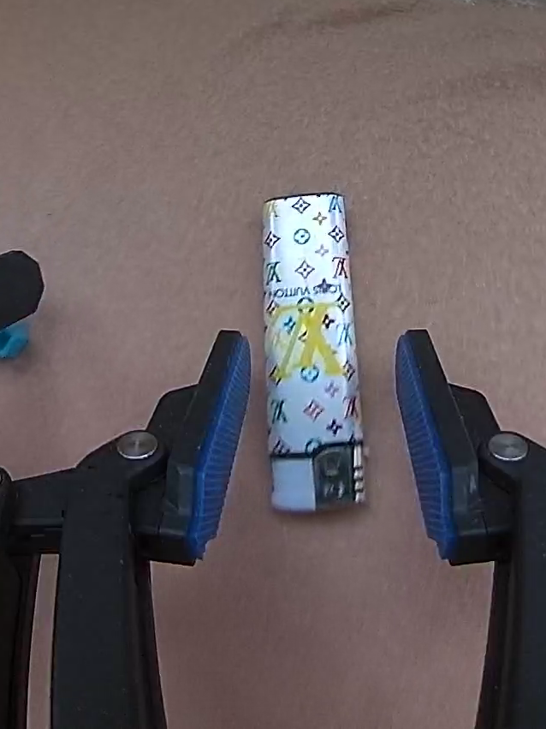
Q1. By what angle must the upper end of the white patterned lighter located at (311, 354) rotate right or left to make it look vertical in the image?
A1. Turn it right by 3 deg

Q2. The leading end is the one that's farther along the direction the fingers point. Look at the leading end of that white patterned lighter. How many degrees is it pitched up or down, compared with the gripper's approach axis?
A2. Up by 51 deg

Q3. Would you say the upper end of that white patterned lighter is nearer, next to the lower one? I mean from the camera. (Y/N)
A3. N

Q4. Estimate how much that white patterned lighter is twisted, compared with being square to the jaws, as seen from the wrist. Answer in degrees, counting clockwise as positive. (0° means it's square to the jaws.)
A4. -4

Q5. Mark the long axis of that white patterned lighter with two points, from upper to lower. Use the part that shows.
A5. (303, 194) and (319, 513)

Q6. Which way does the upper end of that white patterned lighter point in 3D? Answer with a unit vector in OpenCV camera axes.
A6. [-0.03, -0.99, 0.13]

